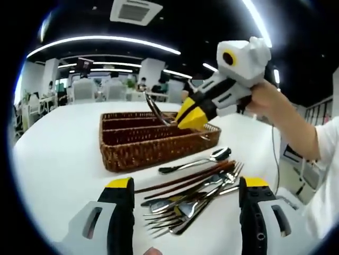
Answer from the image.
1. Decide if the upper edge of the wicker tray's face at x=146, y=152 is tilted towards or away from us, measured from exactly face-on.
towards
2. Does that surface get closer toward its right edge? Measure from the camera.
no
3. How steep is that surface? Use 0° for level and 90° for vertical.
86°
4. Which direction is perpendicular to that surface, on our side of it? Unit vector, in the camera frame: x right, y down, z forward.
(0.54, 0.26, -0.80)
